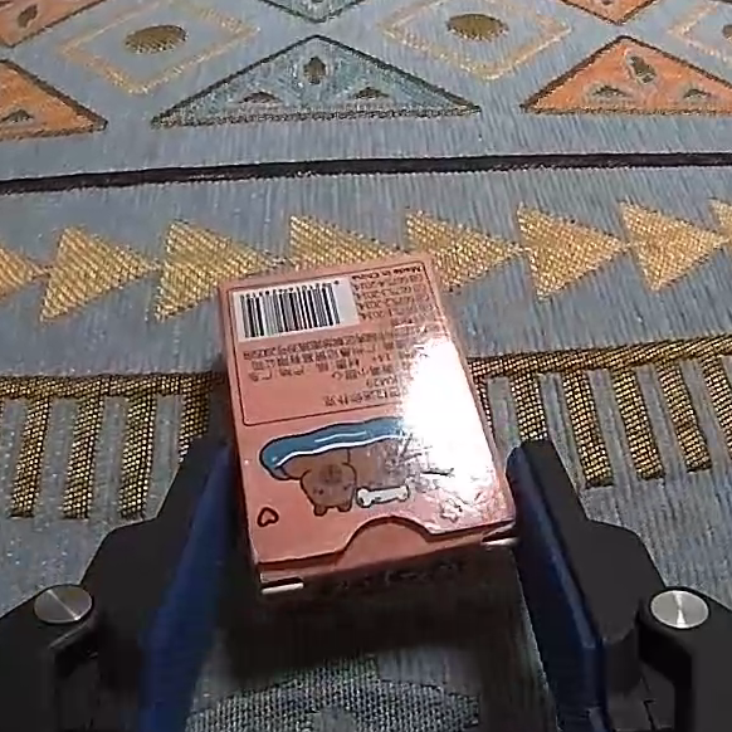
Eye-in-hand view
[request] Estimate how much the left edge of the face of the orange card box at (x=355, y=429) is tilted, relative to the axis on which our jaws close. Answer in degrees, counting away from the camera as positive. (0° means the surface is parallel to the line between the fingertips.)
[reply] 0
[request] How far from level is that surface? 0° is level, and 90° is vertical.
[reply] 1 degree
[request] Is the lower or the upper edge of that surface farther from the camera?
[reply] upper
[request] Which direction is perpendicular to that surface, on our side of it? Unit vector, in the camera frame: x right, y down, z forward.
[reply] (0.01, -0.56, -0.83)
